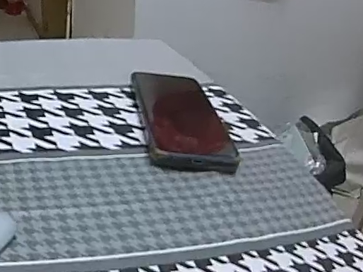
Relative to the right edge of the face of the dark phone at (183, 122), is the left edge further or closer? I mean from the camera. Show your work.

Normal (right, down, forward): [0.20, -0.86, -0.46]
Result: Closer

